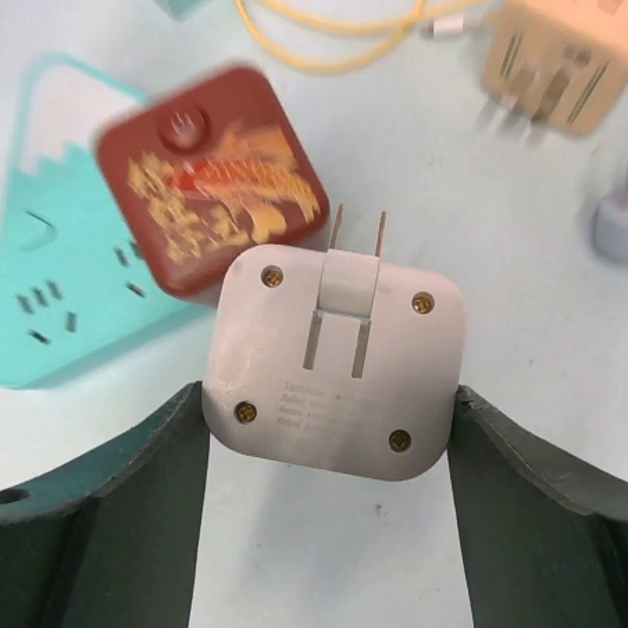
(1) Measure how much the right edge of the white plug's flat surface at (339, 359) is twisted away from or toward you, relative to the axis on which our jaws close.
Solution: 0 degrees
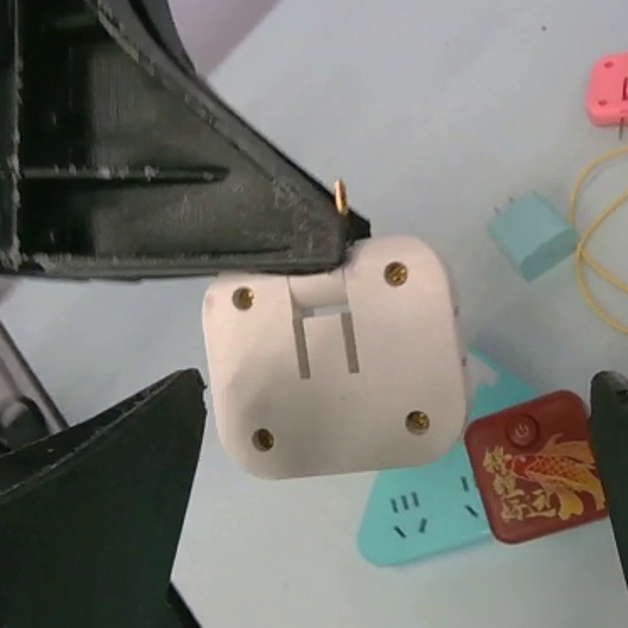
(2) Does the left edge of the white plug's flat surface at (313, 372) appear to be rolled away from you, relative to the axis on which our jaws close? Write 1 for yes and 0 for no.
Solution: 1
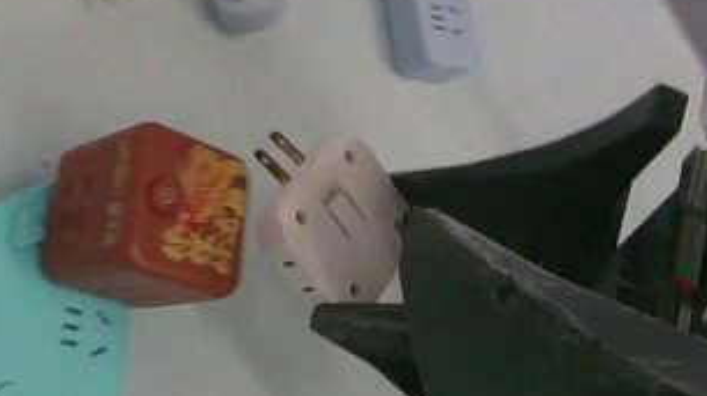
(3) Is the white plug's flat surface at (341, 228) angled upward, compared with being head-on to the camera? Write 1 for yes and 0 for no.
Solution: 1
